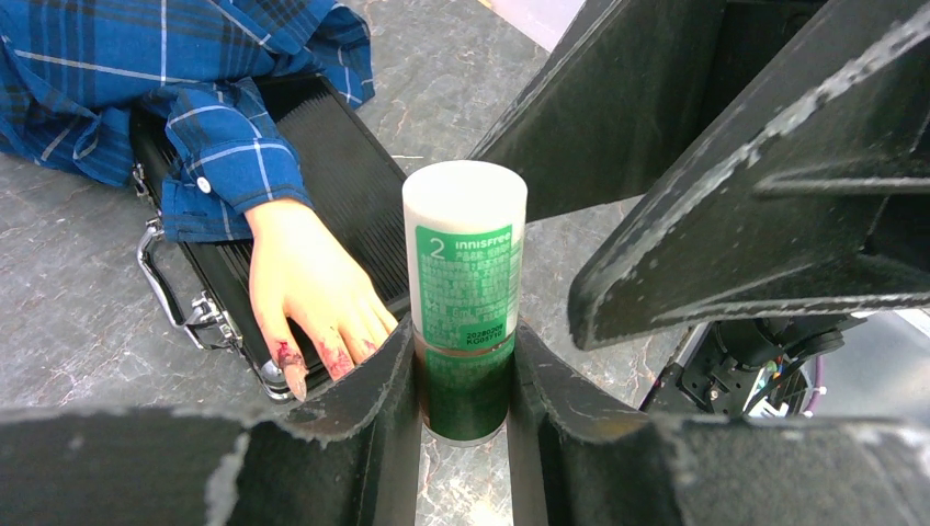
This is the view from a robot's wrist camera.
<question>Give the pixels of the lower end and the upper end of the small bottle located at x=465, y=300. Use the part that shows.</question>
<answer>x=465, y=445 and x=465, y=160</answer>
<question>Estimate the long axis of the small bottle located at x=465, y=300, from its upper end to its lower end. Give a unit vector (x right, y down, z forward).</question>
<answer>[0.00, 0.83, 0.56]</answer>
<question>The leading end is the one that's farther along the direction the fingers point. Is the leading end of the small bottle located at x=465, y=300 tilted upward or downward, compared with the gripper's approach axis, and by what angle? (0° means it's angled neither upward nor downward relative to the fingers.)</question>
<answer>Upward by 74 deg.</answer>
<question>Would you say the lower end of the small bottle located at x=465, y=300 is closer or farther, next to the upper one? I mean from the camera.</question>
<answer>Farther.</answer>
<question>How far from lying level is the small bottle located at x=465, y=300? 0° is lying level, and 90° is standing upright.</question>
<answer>63 deg.</answer>
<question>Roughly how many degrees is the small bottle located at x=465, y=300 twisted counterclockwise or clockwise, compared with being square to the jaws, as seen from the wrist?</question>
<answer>Clockwise by 1 deg.</answer>
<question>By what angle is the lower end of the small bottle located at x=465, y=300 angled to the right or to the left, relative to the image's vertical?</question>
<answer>0 deg.</answer>
